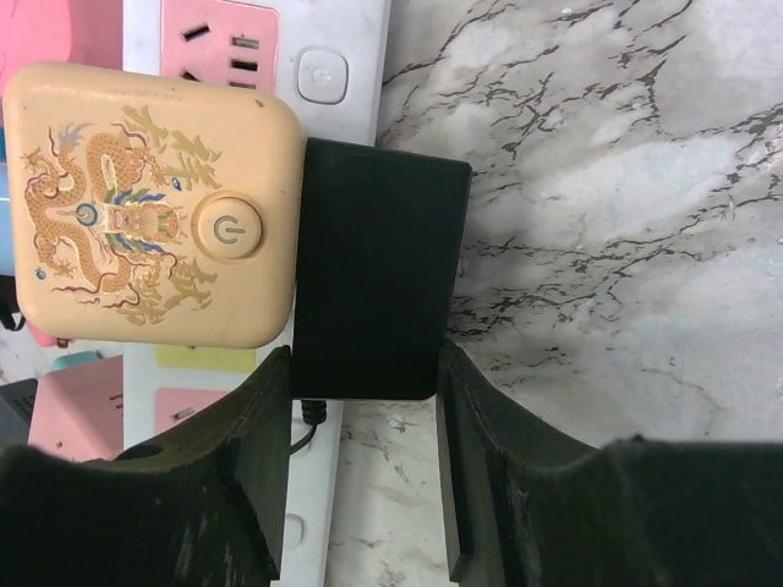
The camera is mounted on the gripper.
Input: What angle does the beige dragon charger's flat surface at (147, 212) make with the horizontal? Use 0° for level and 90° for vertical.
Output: 37°
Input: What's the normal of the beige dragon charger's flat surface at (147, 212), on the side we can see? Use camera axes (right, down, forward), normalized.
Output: [0.09, 0.16, -0.98]
